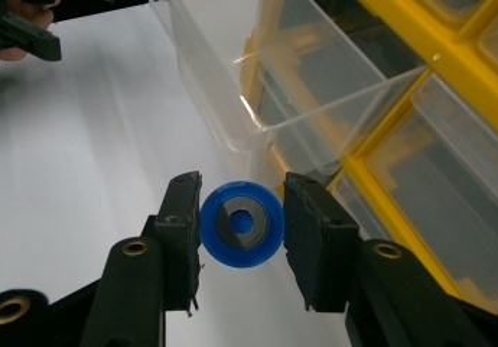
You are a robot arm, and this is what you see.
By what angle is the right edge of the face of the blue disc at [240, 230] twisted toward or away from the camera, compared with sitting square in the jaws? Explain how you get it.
Normal (right, down, forward): x=0.05, y=-0.14, z=-0.99
Line between the fingertips: x=0.99, y=0.01, z=0.13
Result: 5° toward the camera
